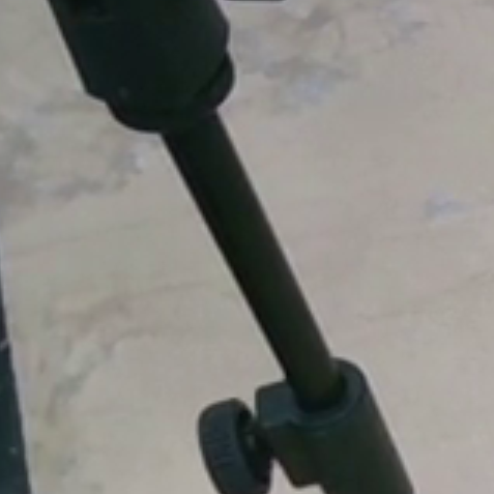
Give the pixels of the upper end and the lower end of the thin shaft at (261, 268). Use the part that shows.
(189, 122) and (328, 406)

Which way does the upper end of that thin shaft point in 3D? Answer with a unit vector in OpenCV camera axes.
[-0.32, -0.69, -0.65]

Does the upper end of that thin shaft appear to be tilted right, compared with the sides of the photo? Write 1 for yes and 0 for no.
0

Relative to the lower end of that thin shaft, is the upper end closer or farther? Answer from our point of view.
closer

